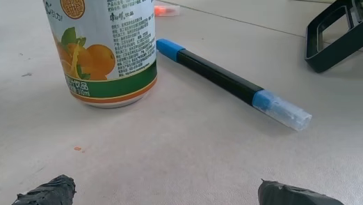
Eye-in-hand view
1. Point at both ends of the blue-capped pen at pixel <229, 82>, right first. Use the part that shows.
<307, 125> and <157, 41>
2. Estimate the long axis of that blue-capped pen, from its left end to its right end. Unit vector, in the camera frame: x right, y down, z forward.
x=0.62, y=0.45, z=-0.65
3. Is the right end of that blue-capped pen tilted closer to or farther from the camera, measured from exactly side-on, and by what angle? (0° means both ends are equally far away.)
Closer by 38 deg
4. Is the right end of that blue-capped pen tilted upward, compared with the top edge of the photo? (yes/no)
No
